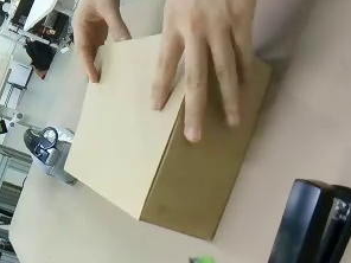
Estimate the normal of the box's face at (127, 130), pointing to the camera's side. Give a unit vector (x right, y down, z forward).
x=-0.79, y=-0.32, z=-0.52
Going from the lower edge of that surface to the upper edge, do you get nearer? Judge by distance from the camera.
no
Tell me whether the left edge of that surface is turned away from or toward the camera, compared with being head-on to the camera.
away
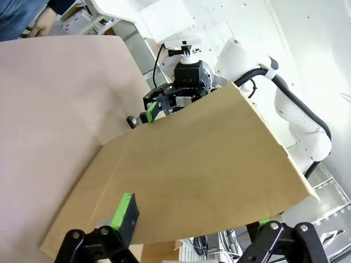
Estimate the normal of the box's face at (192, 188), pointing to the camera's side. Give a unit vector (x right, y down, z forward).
x=-0.48, y=-0.81, z=-0.33
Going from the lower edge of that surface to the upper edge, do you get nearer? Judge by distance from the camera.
no
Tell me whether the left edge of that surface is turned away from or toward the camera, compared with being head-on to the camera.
away
